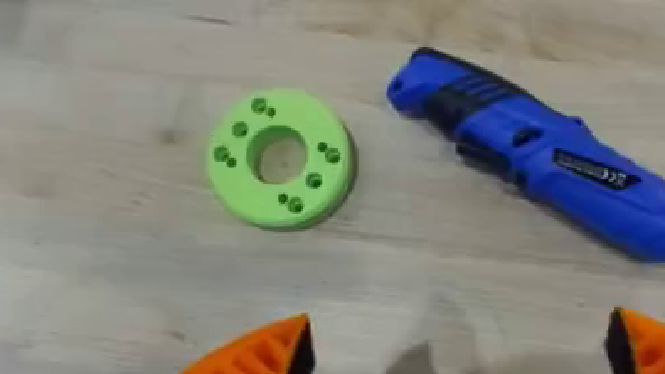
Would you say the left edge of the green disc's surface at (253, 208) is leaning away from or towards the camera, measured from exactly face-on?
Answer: Away.
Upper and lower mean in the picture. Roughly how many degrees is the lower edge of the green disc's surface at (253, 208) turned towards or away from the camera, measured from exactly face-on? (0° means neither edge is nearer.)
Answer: Towards by 16°.
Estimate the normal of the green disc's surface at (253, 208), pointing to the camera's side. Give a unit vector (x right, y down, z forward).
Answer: (-0.20, -0.30, -0.93)
